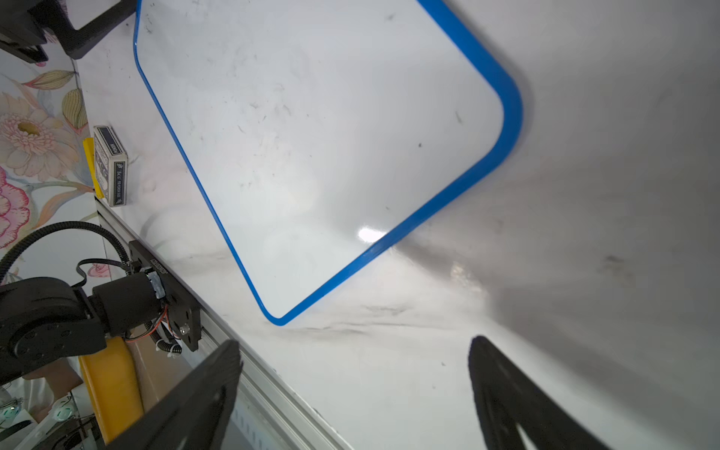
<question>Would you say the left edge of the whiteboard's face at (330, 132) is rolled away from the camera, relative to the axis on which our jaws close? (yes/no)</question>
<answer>Yes.</answer>
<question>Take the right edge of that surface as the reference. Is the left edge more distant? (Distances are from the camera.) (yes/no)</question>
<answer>Yes.</answer>
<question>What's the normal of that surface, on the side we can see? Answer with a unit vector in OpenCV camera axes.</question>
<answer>(-0.54, 0.23, -0.81)</answer>
